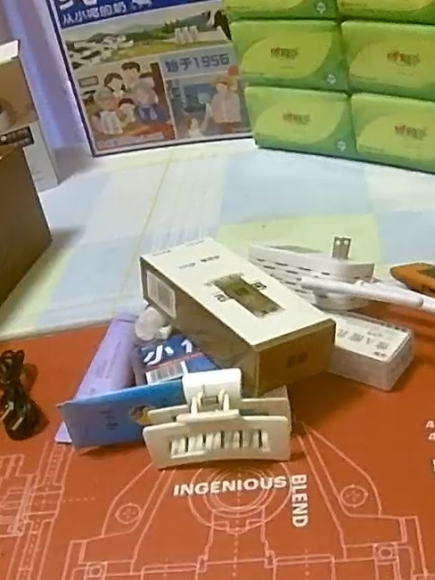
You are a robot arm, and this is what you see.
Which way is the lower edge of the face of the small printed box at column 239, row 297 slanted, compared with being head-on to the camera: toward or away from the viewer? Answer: toward the viewer
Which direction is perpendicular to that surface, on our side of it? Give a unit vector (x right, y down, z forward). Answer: [-0.03, -0.85, -0.52]
